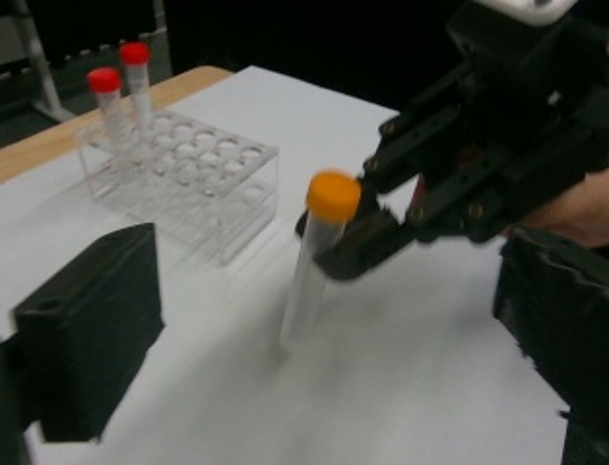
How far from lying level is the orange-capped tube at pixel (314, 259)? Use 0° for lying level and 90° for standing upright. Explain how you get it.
Ends: lower (290, 348); upper (337, 171)
Axis, upper to lower (right, down, forward): x=-0.16, y=0.72, z=0.68
Up: x=0.08, y=-0.74, z=-0.67
Result: 85 degrees.
